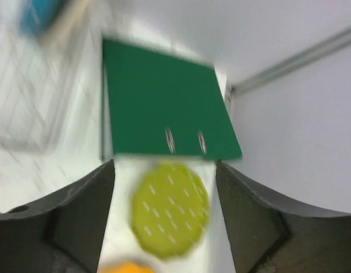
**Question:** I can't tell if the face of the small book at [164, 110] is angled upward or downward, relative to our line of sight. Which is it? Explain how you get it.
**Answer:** Normal (right, down, forward): [0.51, -0.45, -0.73]
Result: Up.

